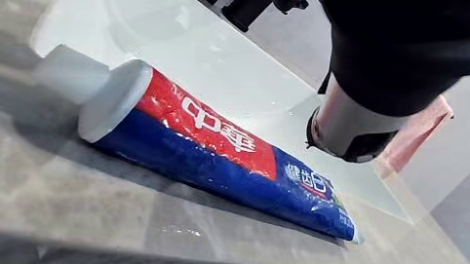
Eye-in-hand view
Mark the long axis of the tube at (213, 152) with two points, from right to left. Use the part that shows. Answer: (364, 230) and (39, 62)
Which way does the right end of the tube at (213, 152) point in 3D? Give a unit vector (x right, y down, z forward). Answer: [0.69, 0.43, 0.58]
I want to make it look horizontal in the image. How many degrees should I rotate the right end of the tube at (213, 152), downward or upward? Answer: turn it 27 degrees up
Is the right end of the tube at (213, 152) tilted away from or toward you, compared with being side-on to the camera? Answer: away
